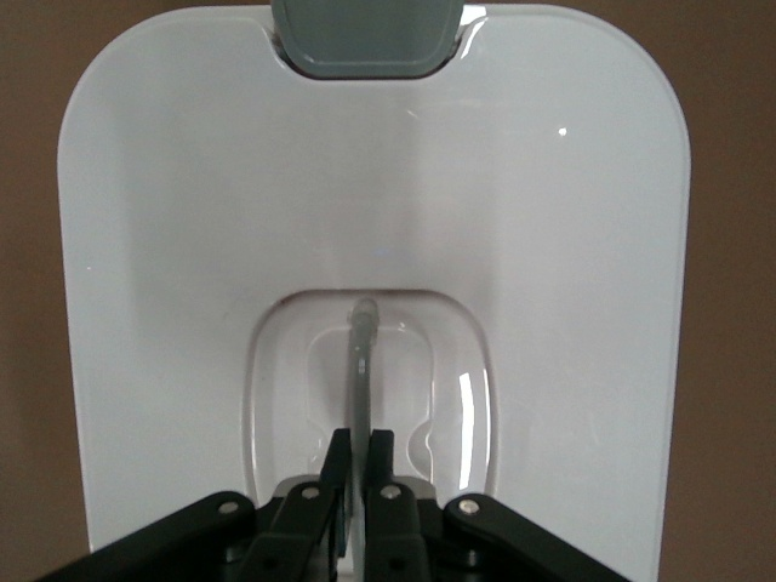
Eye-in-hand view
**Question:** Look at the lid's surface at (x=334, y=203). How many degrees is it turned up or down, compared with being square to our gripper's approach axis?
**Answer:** 3° down

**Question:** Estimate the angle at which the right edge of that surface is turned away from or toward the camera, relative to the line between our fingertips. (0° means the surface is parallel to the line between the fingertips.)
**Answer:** 2° toward the camera

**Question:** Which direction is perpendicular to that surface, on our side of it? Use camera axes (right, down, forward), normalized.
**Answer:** x=-0.05, y=0.13, z=-0.99

